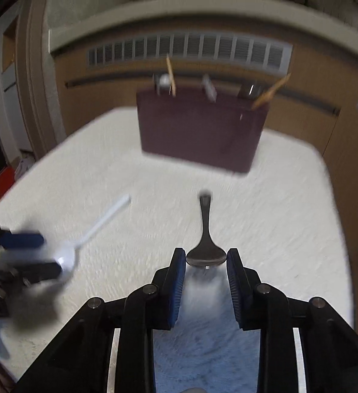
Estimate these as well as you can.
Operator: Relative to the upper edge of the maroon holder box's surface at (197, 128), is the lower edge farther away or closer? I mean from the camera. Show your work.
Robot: Normal (right, down, forward): x=-0.37, y=0.65, z=-0.66
Result: Farther away.
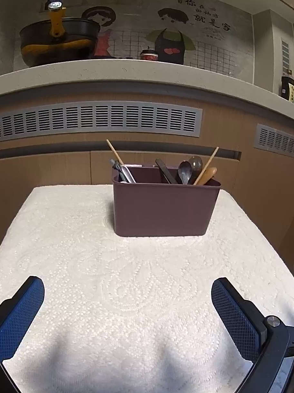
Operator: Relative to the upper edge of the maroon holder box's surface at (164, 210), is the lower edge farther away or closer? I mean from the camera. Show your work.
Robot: Normal (right, down, forward): x=0.13, y=0.48, z=-0.86
Result: Farther away.
